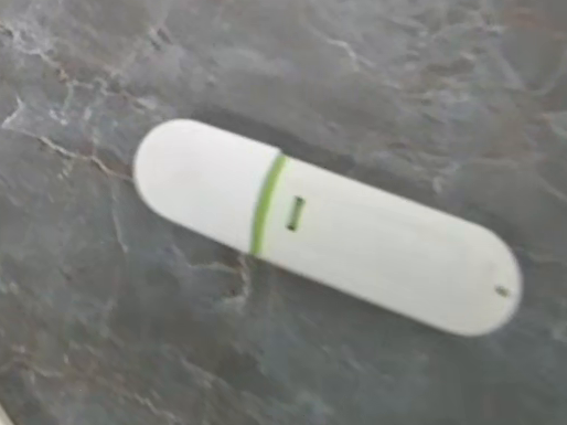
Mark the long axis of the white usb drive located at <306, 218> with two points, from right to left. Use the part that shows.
<519, 305> and <136, 149>

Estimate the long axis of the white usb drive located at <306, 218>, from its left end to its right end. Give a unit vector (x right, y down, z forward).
(0.91, 0.34, 0.25)

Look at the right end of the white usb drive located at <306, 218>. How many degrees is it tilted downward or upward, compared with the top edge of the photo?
Downward by 22 deg

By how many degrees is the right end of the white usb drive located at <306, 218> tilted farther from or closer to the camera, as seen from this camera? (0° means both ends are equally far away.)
Farther from the camera by 17 deg

